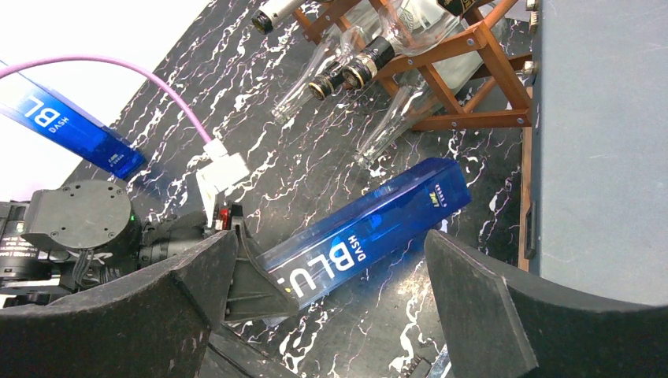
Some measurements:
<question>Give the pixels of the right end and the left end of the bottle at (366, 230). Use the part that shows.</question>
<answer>(463, 172) and (271, 286)</answer>
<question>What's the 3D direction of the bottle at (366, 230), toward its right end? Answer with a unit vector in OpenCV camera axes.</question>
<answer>x=0.86, y=-0.48, z=0.20</answer>
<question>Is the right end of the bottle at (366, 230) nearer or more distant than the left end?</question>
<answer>more distant</answer>
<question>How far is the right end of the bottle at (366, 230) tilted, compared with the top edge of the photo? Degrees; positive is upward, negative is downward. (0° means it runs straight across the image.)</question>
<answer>31</answer>
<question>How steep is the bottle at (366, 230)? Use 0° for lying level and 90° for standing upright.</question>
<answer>9 degrees</answer>
